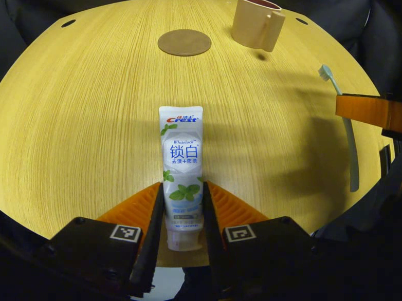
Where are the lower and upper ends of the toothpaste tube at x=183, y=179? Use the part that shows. x=187, y=251 and x=180, y=106
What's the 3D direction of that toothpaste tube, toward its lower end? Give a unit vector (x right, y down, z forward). (0.06, 0.99, -0.12)
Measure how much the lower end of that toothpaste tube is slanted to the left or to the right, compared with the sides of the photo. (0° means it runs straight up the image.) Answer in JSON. {"direction": "right", "degrees": 3}
